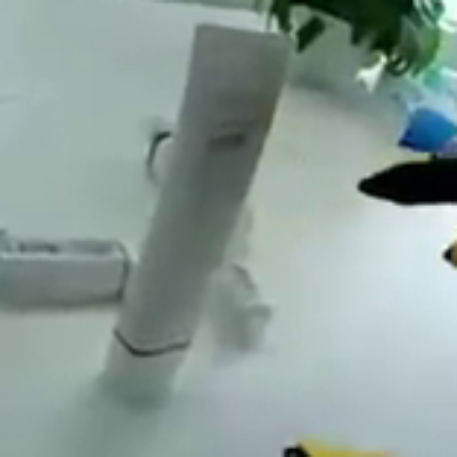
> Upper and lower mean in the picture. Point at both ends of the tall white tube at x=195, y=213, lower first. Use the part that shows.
x=124, y=396 and x=252, y=25
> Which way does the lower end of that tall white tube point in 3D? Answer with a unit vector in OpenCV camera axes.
[-0.33, 0.84, 0.43]
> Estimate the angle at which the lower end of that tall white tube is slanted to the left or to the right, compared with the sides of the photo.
left by 19°
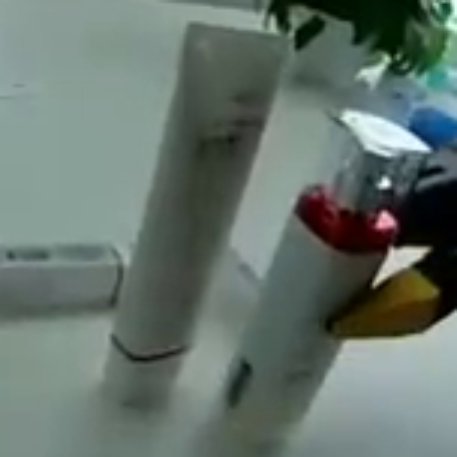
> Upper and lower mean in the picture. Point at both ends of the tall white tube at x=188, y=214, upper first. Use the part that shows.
x=248, y=26 and x=125, y=401
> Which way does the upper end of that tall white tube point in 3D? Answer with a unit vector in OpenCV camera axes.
[0.31, -0.85, -0.42]
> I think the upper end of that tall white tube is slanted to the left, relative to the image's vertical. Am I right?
no
